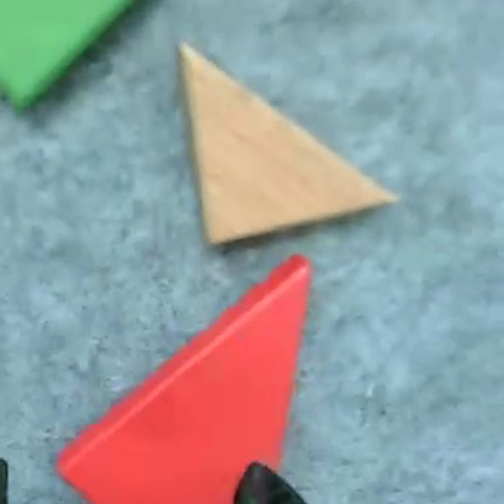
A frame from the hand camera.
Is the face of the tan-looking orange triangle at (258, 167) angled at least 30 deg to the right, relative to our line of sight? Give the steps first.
Normal (right, down, forward): (0.24, 0.26, -0.94)
Result: no
